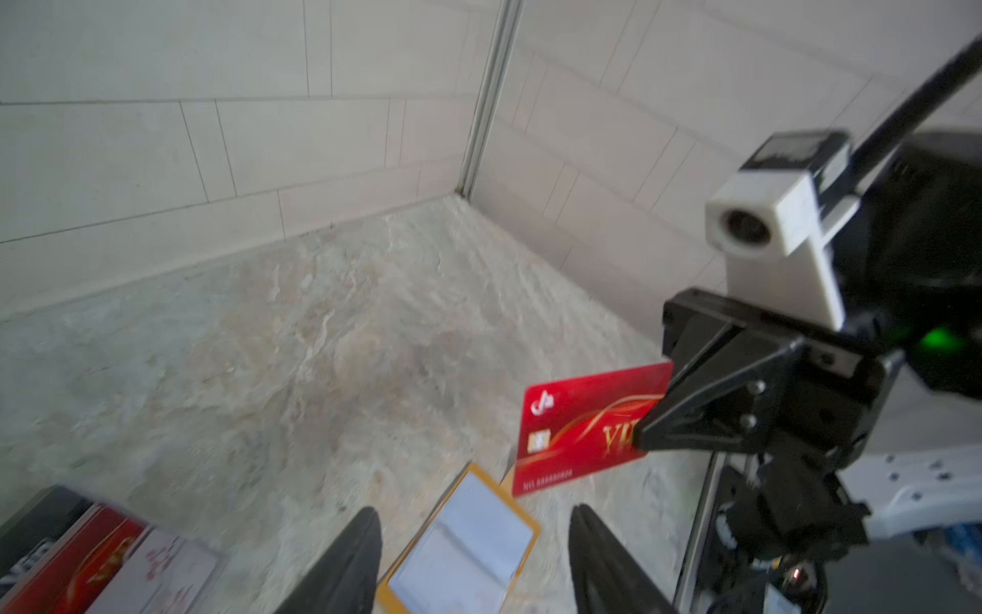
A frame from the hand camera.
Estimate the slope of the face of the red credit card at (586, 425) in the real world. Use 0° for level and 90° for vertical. 61°
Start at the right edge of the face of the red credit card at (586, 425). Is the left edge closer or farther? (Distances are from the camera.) closer
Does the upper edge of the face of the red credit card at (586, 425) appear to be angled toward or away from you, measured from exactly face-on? toward
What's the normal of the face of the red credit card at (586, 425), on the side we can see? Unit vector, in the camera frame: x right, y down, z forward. [0.42, 0.29, -0.86]
